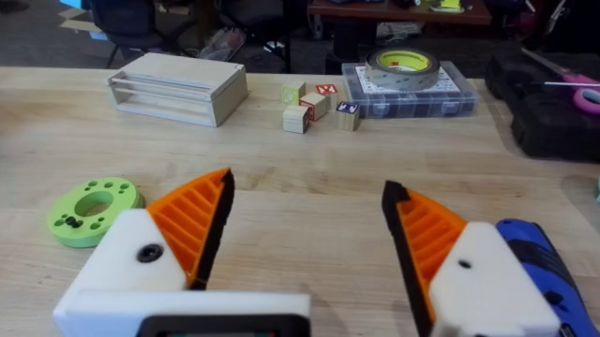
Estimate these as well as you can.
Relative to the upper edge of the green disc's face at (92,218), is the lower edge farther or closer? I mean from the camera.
Closer.
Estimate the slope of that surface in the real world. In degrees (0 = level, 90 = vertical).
0 degrees.
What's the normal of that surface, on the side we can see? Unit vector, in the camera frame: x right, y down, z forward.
x=-0.01, y=-0.75, z=-0.66
